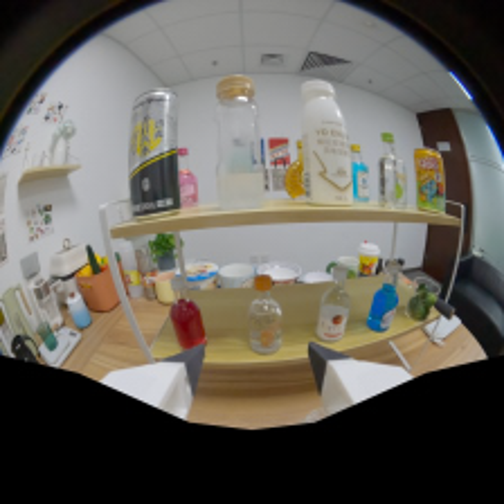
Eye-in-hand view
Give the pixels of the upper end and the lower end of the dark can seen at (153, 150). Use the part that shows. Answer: (155, 90) and (159, 214)
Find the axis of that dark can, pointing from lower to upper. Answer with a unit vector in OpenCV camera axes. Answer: x=-0.08, y=-0.94, z=-0.32
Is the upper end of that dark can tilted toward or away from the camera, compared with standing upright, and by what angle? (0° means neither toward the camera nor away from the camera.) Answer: toward the camera by 1°
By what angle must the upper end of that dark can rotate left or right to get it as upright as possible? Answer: turn it right by 2°
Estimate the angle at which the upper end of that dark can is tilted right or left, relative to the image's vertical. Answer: left by 2°
